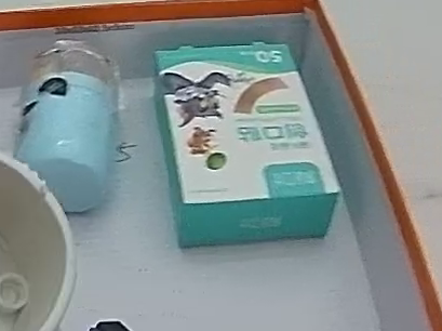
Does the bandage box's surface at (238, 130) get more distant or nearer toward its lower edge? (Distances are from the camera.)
Nearer
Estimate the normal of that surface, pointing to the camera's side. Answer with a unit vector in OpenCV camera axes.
x=0.07, y=-0.67, z=-0.74
